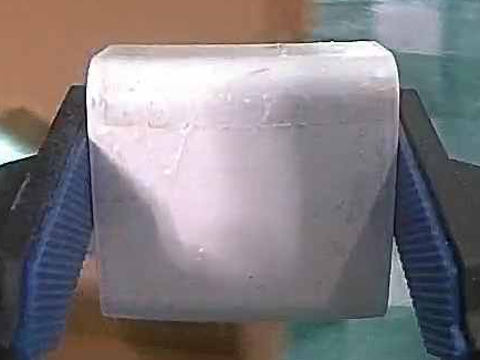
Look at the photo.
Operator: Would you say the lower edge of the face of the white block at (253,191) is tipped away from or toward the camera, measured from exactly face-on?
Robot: away from the camera
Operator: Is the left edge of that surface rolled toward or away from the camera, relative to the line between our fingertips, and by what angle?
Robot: 0°
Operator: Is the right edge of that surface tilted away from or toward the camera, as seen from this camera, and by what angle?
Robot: 3° away from the camera
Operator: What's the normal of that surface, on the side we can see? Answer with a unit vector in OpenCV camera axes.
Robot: x=0.02, y=0.29, z=-0.96
